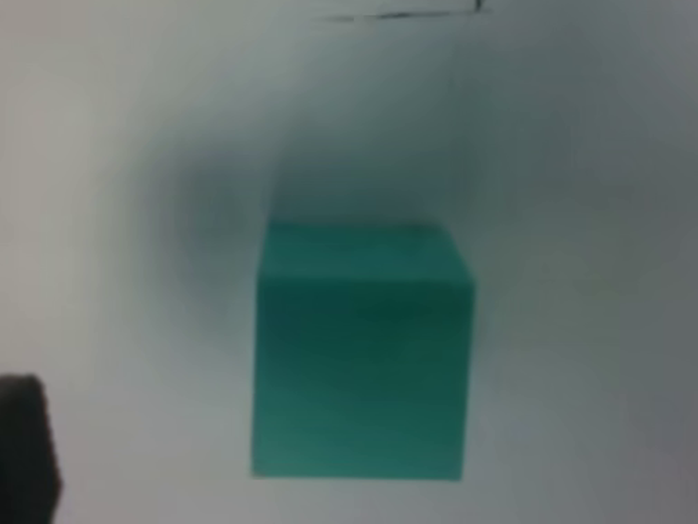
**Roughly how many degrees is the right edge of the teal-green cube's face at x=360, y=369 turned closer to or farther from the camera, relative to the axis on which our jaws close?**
Farther from the camera by 2 degrees

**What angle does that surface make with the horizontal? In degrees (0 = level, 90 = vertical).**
4 degrees

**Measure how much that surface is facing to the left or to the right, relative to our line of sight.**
To the right by 5 degrees

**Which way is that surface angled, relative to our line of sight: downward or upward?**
Downward

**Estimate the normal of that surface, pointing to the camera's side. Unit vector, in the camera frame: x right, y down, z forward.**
x=0.07, y=0.15, z=-0.99

